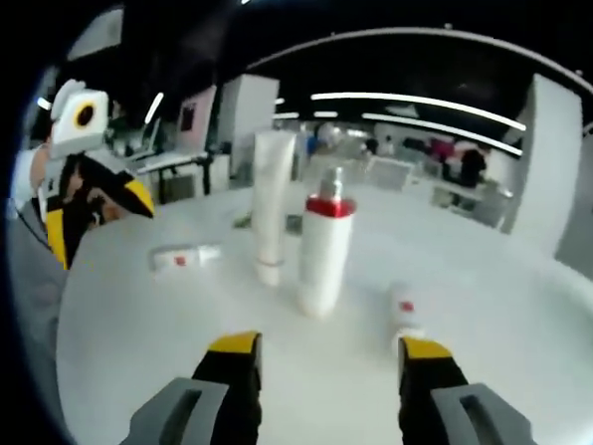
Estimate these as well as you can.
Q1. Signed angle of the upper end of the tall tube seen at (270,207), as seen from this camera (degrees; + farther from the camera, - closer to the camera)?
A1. -17

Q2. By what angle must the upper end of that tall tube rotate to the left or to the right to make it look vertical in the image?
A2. turn it to the left by 3°

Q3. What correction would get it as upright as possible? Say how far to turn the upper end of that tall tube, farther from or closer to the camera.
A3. turn it closer to the camera by 2°

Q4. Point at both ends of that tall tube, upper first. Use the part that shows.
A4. (276,130) and (268,285)

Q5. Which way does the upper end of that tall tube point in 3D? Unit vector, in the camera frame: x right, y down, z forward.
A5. [0.08, -0.94, -0.32]

